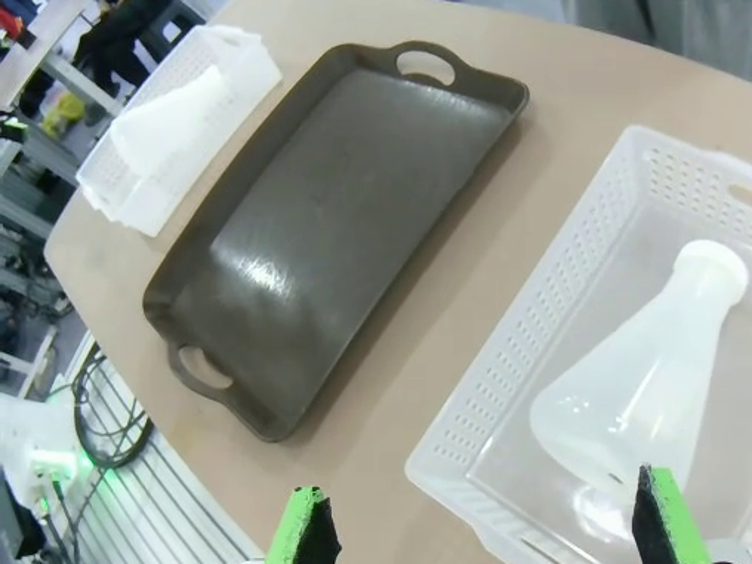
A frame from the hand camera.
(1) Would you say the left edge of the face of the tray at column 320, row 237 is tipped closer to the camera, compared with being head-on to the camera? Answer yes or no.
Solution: No
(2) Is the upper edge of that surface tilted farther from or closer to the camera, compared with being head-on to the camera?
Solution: Farther
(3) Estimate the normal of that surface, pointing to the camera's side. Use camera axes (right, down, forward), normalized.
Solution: (-0.44, -0.40, -0.80)
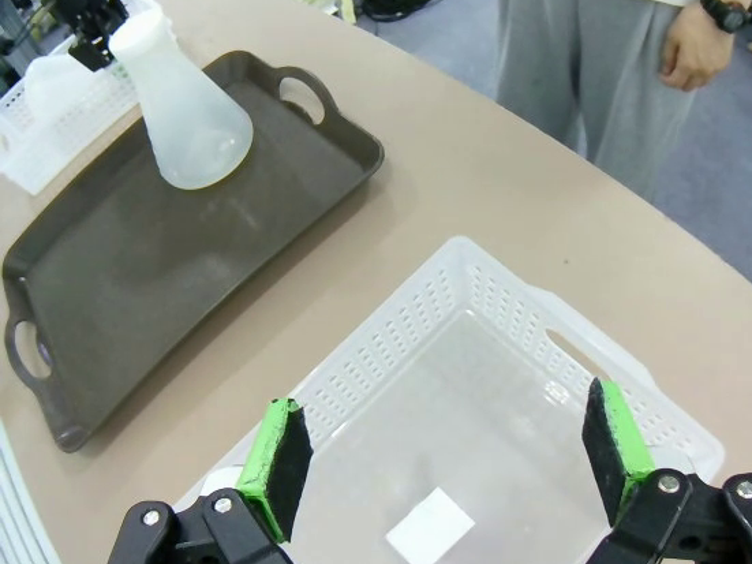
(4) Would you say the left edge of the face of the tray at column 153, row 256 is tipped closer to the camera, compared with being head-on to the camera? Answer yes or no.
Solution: No
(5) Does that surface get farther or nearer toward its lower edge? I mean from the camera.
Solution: Nearer
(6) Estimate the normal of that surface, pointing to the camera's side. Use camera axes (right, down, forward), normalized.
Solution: (-0.19, -0.43, -0.88)
